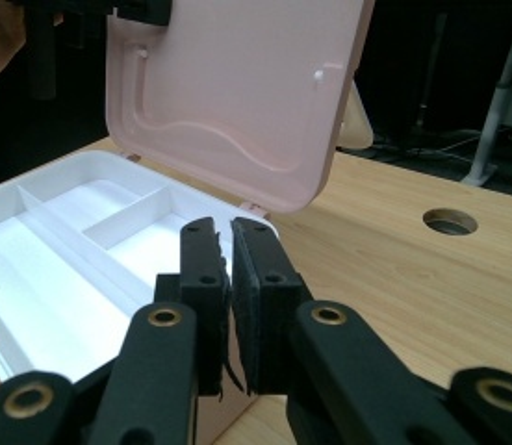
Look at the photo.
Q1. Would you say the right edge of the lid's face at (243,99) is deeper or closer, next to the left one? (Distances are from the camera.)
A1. closer

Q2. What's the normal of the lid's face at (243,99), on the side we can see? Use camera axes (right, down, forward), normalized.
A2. x=-0.54, y=0.25, z=-0.80

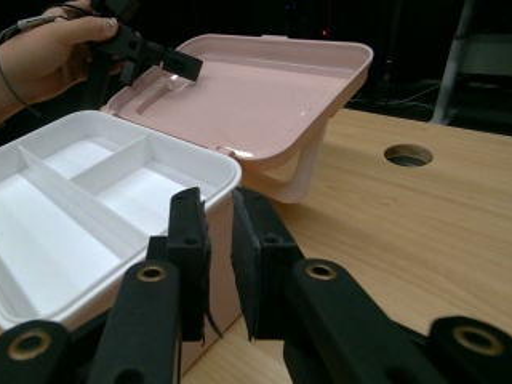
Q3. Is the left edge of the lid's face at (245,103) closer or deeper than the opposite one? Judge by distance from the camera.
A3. deeper

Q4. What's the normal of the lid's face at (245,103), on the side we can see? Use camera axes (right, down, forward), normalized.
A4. x=-0.11, y=-0.70, z=-0.70

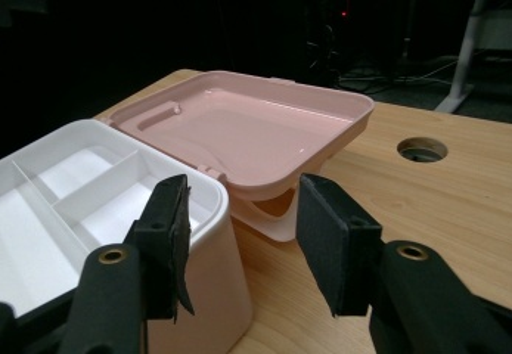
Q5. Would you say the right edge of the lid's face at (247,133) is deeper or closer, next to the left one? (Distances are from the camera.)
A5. closer

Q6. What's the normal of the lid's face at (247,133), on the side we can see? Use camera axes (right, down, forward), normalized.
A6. x=-0.11, y=-0.79, z=-0.61

